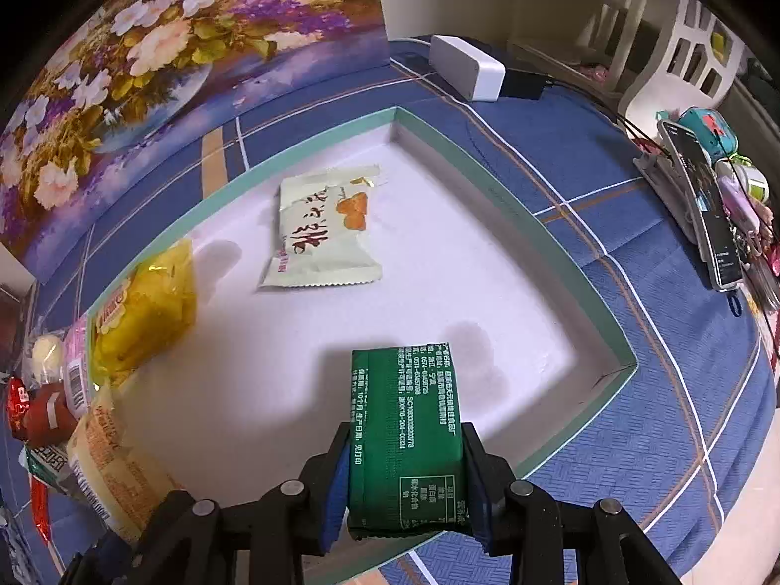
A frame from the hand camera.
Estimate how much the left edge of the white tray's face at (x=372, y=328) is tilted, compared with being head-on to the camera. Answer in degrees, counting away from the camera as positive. 7
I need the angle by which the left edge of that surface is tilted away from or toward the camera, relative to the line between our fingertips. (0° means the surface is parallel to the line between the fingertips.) away from the camera by 2°
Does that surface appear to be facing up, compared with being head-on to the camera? yes
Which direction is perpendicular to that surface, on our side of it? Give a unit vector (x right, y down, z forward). (-0.07, -0.43, -0.90)
